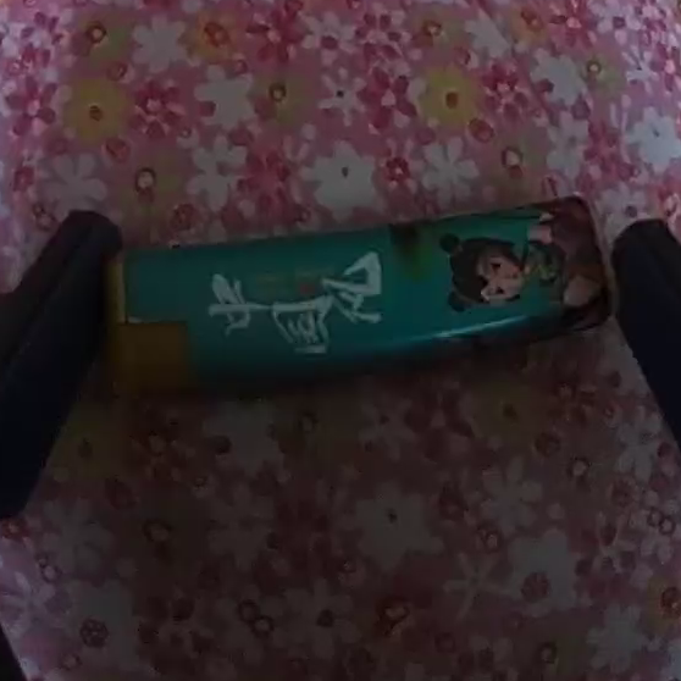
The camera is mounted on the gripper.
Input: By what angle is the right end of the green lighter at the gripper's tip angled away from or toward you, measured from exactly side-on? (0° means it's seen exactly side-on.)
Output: away from me by 9 degrees
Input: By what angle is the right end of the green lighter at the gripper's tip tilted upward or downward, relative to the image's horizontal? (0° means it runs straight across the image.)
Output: upward by 8 degrees
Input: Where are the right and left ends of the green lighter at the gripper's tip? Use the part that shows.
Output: (603, 255) and (103, 328)
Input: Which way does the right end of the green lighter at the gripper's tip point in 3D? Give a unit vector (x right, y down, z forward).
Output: x=0.98, y=-0.15, z=0.11
